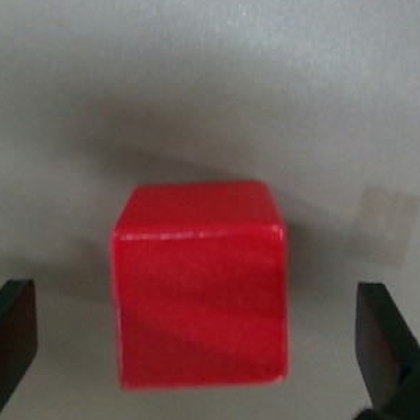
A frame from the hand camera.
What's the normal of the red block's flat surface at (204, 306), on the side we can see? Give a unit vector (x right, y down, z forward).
[0.02, 0.35, -0.94]
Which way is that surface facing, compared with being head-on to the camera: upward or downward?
Downward
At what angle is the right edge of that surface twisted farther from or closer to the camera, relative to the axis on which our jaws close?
3° farther from the camera
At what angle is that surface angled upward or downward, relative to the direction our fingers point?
3° downward
